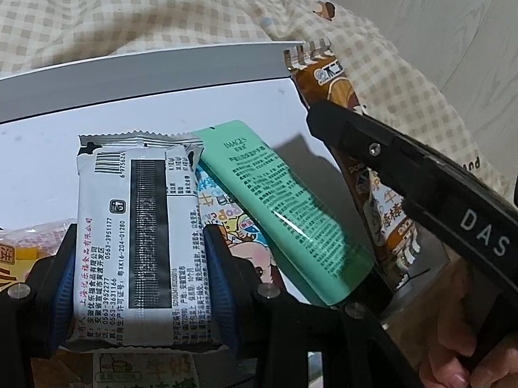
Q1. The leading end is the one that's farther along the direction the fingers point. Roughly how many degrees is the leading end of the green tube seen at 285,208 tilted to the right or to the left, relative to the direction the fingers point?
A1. 30° left

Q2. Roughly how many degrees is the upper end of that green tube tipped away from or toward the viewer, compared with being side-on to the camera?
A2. 16° away

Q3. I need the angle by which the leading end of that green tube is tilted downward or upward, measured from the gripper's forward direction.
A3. 31° up

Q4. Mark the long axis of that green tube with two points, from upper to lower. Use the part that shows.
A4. 206,120 and 356,298

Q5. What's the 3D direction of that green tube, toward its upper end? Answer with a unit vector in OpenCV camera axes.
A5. (-0.62, -0.71, 0.32)

